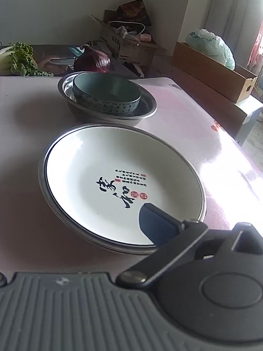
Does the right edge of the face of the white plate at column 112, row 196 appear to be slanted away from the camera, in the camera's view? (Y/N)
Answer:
Y
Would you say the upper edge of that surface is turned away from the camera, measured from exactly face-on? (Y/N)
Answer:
Y
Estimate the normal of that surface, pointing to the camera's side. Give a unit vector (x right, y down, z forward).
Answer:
x=0.30, y=-0.70, z=-0.65
